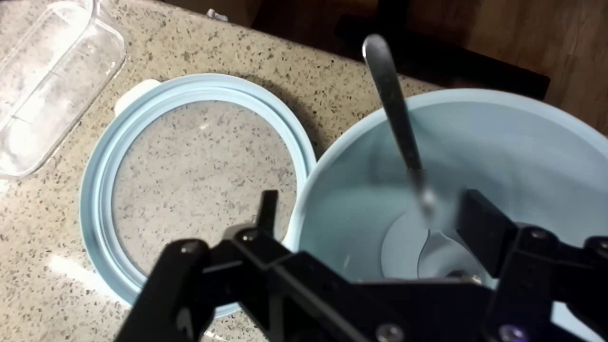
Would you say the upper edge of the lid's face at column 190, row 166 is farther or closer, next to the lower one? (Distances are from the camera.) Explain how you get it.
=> Normal (right, down, forward): x=-0.10, y=-0.21, z=-0.97
Result: farther
